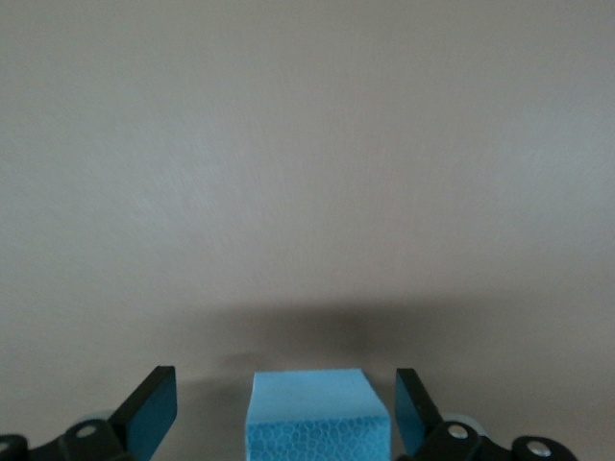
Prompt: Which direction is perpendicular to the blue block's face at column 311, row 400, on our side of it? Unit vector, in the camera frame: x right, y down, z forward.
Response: x=-0.01, y=-1.00, z=0.00

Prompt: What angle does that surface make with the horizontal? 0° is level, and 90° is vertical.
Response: 90°

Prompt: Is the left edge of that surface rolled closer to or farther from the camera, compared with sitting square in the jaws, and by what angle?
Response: 1° closer

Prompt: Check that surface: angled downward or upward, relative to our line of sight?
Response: up

